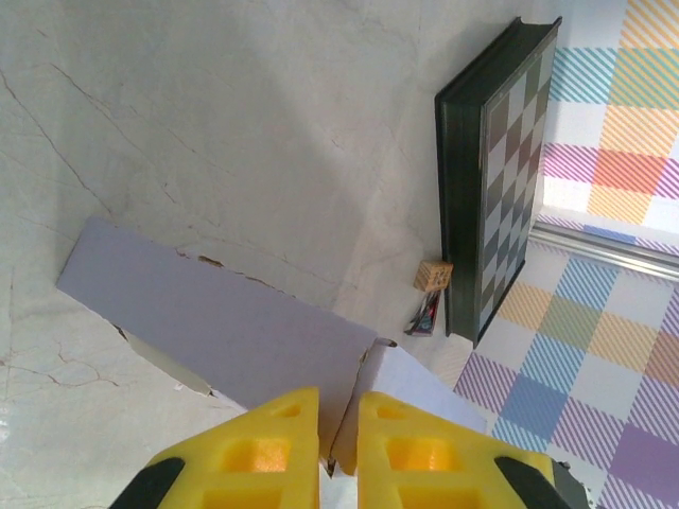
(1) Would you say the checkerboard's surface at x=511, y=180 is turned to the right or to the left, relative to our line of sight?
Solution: Right.
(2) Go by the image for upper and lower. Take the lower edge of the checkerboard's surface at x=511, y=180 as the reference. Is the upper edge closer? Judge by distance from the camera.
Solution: Yes.
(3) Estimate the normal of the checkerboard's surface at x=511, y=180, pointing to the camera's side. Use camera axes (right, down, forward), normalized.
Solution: x=0.78, y=0.31, z=-0.54
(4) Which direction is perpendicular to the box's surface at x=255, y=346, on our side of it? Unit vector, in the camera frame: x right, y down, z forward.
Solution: x=-0.44, y=-0.31, z=-0.84
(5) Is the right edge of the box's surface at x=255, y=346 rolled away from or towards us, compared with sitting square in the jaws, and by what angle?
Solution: 27 degrees towards.
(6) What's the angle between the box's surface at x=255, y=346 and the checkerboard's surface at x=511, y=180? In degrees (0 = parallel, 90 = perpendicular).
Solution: 89 degrees.
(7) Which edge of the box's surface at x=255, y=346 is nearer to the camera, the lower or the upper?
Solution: Lower.
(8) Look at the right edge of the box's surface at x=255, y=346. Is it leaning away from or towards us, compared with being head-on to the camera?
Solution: Towards.
